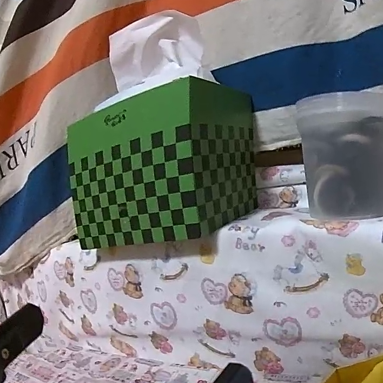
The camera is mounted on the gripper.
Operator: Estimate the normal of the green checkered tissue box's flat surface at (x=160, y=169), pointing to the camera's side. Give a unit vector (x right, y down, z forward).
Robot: x=-0.53, y=0.14, z=-0.84
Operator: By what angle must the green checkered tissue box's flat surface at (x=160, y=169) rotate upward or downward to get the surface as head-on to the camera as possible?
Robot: turn it 6° upward
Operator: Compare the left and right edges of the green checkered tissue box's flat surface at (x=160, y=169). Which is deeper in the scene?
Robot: the left edge
